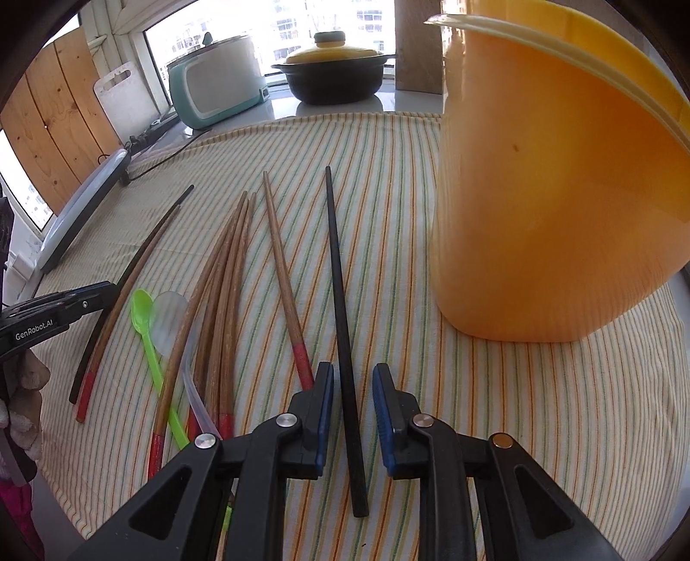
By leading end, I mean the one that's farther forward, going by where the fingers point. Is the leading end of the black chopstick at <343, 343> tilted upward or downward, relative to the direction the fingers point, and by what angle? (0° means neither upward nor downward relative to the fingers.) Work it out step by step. Ends: upper <327, 166>; lower <362, 517>
Axis, lower to upper (right, down, forward): (-0.09, -0.83, 0.55)
Fingers: (0.01, -0.19, 0.98)
Result: 45 degrees up
